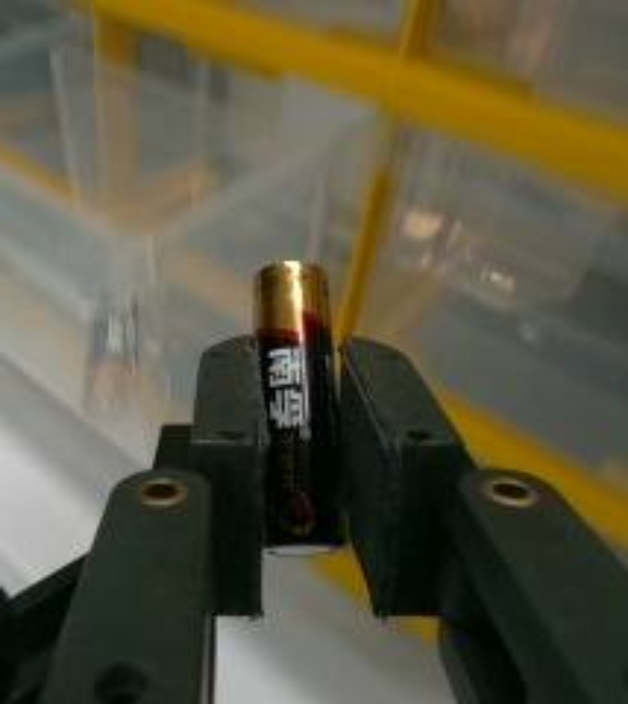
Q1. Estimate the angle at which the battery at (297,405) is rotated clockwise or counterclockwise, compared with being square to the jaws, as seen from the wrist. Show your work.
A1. Ends: upper (288,261); lower (306,553)
Axis, lower to upper (right, down, forward): x=-0.07, y=-0.90, z=0.42
Fingers: x=-0.11, y=-0.30, z=0.95
Result: CCW by 2°

